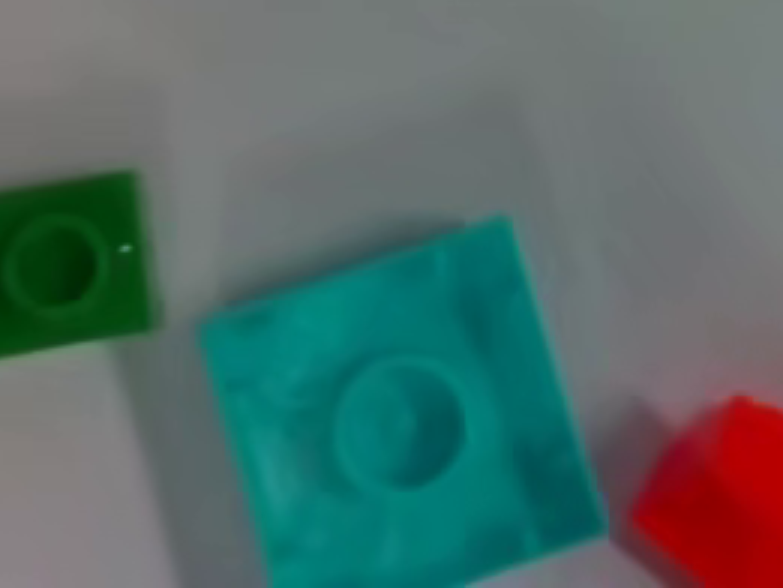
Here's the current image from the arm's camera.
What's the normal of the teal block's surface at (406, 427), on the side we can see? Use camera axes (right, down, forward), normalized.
(-0.01, 0.04, -1.00)
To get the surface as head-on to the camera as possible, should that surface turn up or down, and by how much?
Turn it 6 deg up
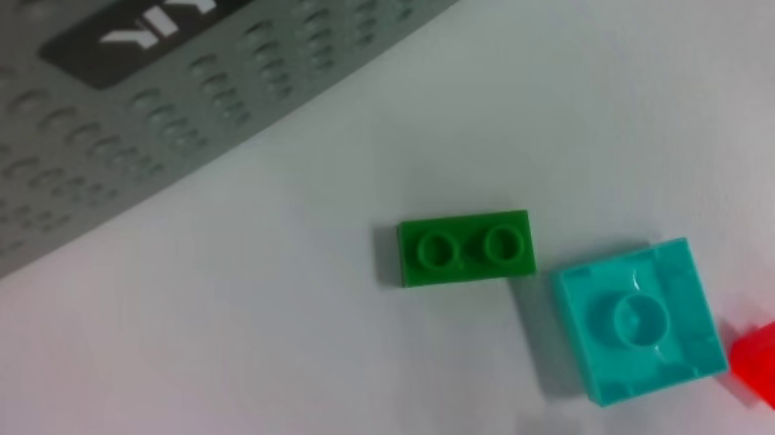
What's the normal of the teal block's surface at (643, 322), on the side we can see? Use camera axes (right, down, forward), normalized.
(-0.02, -0.07, -1.00)
